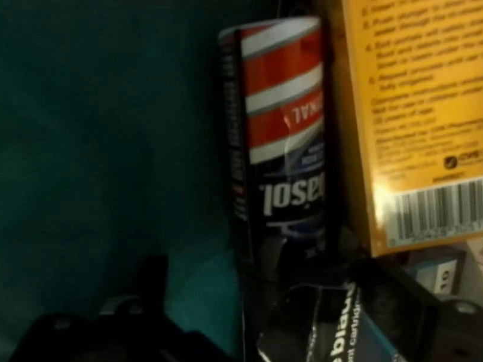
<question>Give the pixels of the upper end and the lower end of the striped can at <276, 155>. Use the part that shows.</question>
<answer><269, 20> and <282, 279></answer>
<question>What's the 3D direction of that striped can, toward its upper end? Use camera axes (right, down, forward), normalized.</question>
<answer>x=-0.08, y=-0.96, z=-0.28</answer>
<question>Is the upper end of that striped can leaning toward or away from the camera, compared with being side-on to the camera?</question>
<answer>Toward</answer>
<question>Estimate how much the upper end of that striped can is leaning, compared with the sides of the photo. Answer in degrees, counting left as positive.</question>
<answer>3</answer>
